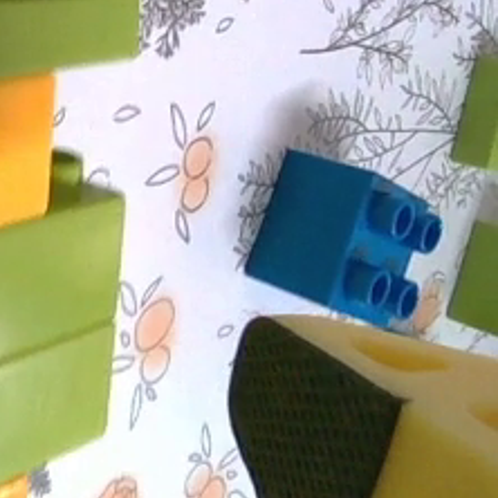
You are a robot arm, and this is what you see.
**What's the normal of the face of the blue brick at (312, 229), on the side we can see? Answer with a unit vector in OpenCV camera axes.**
[-0.44, -0.13, -0.89]

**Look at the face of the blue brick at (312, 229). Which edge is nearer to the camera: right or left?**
right

